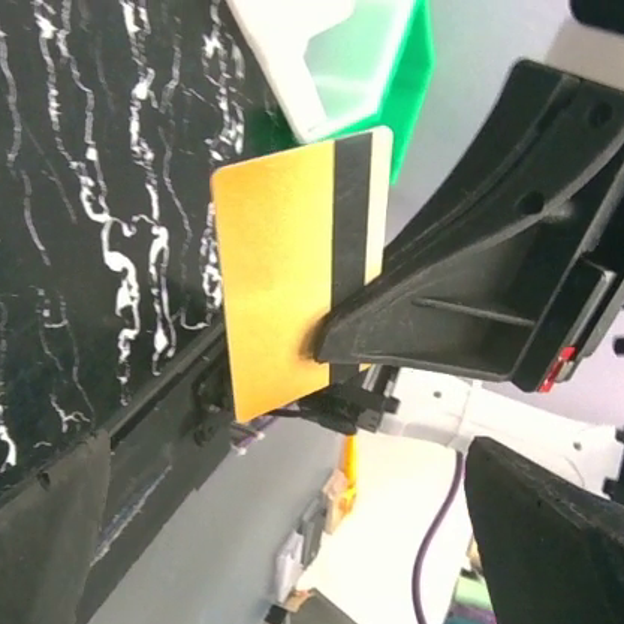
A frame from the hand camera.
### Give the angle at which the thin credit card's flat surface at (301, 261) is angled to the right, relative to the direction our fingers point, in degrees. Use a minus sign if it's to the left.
31

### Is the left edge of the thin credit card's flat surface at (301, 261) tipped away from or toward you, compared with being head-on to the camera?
Toward

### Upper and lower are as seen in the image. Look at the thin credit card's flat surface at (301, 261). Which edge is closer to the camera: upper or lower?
Upper

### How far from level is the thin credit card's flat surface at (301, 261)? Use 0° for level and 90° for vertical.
33°

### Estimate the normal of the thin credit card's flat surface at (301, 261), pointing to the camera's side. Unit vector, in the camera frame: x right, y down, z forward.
[0.53, 0.47, -0.70]

